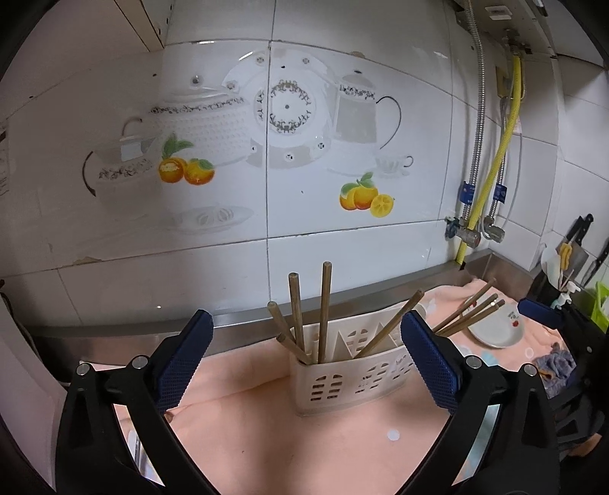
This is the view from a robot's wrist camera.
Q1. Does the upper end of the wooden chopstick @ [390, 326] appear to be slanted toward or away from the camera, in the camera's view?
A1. Toward.

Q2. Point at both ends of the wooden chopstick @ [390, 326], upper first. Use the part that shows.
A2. [421, 290] and [355, 360]

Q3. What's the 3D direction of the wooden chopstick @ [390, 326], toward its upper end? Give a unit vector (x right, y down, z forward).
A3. x=0.42, y=-0.79, z=-0.45

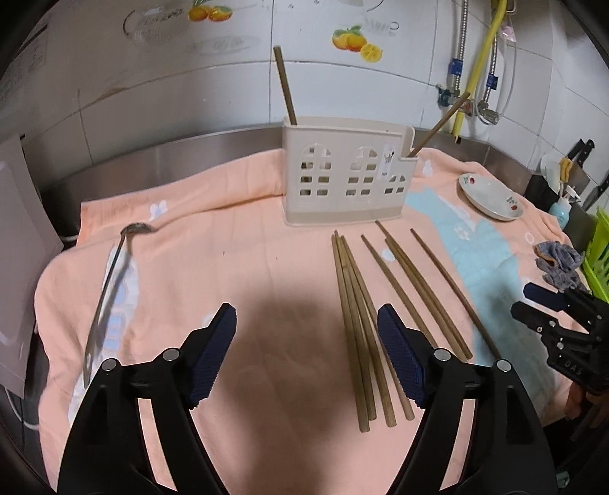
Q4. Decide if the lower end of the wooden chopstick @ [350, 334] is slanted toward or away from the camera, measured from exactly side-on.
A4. Toward.

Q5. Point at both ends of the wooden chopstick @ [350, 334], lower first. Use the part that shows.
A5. [363, 432] and [332, 235]

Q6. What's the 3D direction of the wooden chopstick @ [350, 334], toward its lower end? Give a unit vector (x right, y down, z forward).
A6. x=0.04, y=0.70, z=-0.71

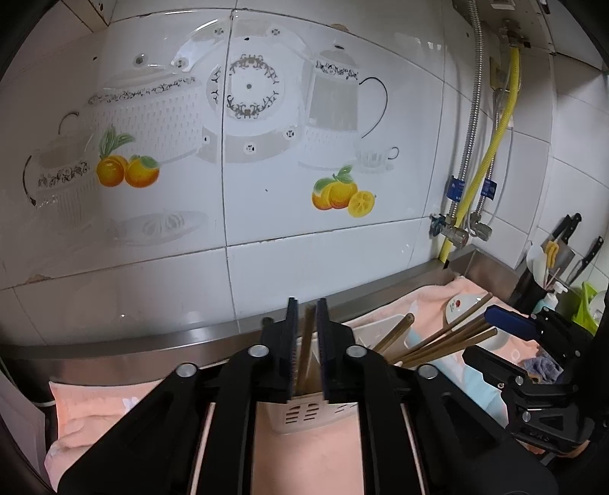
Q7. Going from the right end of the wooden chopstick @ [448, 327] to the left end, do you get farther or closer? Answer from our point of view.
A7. Farther.

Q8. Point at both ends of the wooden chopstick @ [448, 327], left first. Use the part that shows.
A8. [402, 355] and [492, 294]

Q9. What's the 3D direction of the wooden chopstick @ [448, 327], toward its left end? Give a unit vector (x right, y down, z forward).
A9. x=-0.53, y=0.65, z=0.55

